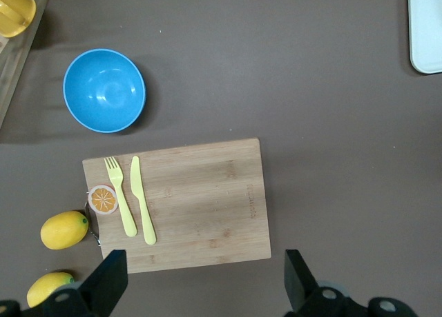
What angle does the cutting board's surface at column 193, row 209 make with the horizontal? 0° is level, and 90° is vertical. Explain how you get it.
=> Normal (right, down, forward): (-0.01, 0.17, -0.99)
Up: (-0.02, 0.17, -0.99)
Result: 0 degrees
